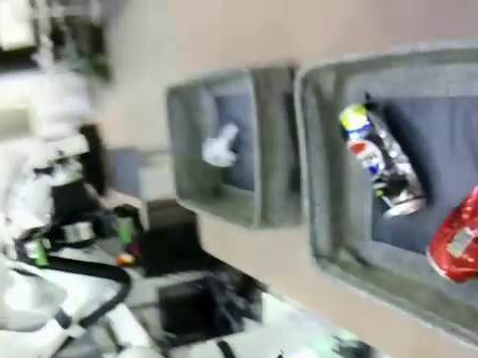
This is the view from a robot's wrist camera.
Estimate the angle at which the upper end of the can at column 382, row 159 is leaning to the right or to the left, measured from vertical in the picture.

to the left by 31°

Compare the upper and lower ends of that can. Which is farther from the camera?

the upper end

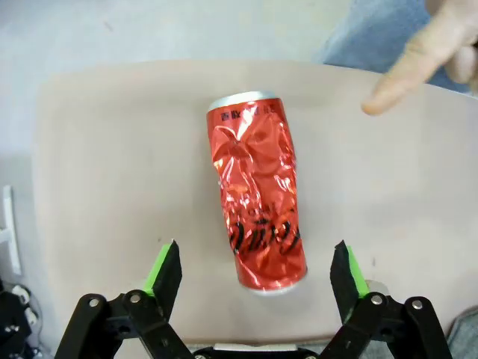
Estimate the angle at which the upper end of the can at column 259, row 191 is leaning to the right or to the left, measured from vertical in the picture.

to the left by 7°

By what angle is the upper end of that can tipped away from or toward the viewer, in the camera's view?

toward the viewer by 5°

